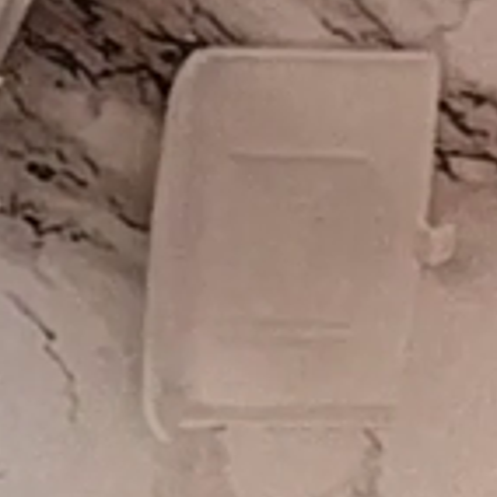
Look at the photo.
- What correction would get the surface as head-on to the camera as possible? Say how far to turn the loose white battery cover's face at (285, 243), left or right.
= Turn it left by 10°.
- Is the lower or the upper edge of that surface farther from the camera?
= Lower.
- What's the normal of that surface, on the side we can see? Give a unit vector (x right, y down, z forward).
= (0.14, 0.31, -0.94)
